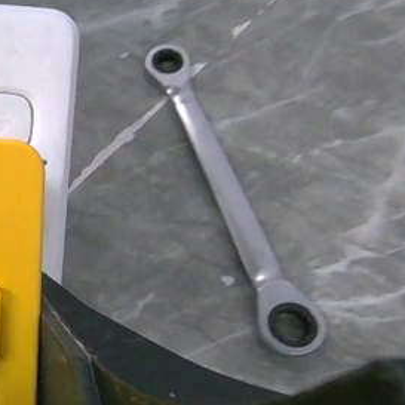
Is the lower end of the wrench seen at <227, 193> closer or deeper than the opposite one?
Closer
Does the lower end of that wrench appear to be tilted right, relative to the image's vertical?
Yes
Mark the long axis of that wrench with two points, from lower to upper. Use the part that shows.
<305, 354> and <156, 46>
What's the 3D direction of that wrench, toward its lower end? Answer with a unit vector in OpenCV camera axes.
x=0.37, y=0.88, z=-0.30
